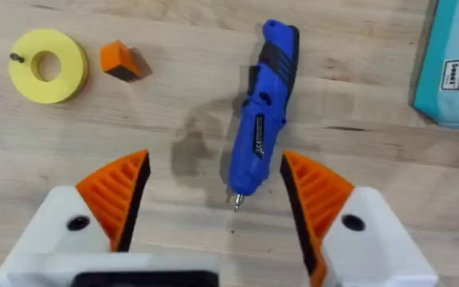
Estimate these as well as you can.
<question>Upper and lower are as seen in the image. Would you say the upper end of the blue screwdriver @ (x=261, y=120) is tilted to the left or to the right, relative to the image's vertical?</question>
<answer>right</answer>
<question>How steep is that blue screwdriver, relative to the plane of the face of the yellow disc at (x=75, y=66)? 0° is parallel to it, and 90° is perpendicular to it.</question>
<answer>3°</answer>
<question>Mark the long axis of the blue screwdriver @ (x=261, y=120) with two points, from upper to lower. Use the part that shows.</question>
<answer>(x=289, y=22) and (x=235, y=211)</answer>
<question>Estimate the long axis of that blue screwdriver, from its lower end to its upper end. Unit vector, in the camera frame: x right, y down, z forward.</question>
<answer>[0.27, -0.96, -0.02]</answer>
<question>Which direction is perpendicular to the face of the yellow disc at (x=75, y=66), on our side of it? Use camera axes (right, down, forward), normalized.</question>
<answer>[0.07, 0.10, -0.99]</answer>
